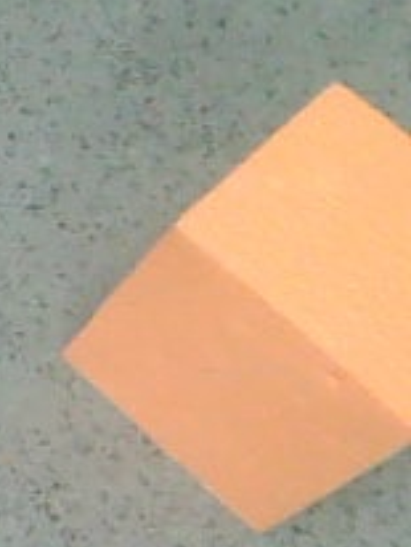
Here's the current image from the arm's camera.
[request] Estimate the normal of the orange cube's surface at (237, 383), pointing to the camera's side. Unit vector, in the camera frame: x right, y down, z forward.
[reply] (-0.52, 0.53, -0.67)
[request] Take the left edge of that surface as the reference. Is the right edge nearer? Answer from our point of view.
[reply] Yes
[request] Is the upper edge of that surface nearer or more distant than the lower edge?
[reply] Nearer
